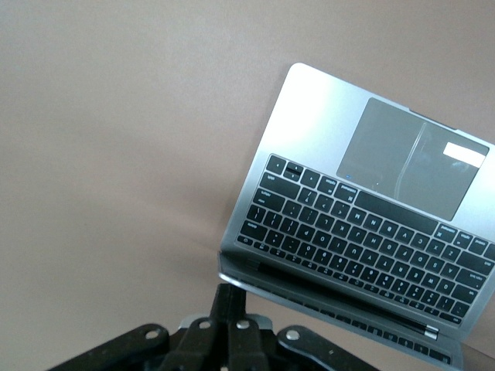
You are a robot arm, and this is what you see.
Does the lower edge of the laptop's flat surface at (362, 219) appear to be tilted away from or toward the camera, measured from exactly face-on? Away
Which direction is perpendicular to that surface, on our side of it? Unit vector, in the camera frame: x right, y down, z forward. [-0.03, 0.17, -0.99]
